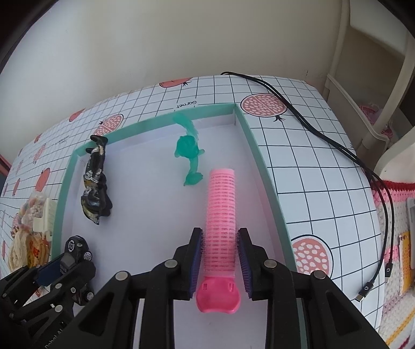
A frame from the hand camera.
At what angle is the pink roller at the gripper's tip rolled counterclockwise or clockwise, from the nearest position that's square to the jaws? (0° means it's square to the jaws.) 4° clockwise.
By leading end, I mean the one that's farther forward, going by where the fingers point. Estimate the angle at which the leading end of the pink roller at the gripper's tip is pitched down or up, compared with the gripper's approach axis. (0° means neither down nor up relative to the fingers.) 48° up.
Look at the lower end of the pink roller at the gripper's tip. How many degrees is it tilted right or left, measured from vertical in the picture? 3° left.
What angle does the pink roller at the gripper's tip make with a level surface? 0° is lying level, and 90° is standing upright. 1°.
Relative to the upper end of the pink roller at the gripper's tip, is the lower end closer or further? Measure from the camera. Closer.
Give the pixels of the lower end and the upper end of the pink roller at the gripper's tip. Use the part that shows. x=216, y=313 and x=223, y=168
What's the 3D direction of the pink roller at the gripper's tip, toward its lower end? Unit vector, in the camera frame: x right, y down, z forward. [-0.08, 0.84, -0.53]
